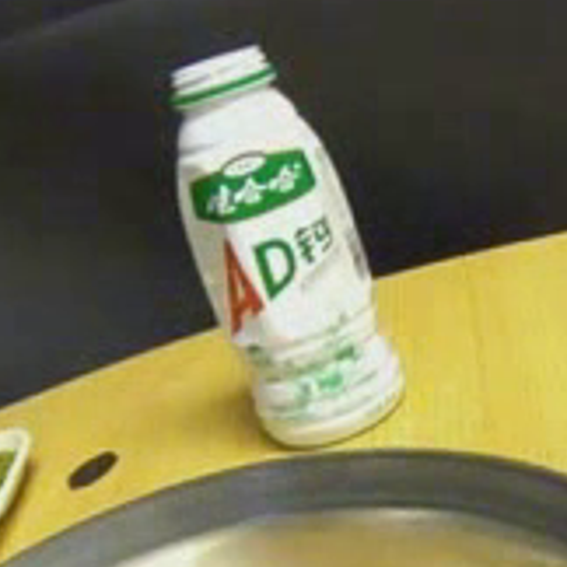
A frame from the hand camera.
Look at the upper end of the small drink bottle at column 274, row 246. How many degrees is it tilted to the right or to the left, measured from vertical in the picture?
to the left by 18 deg
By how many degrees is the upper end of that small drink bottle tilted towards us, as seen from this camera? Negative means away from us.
8
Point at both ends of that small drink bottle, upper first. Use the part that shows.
column 216, row 57 and column 343, row 438
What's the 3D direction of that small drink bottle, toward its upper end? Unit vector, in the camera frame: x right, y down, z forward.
x=-0.32, y=-0.93, z=-0.17
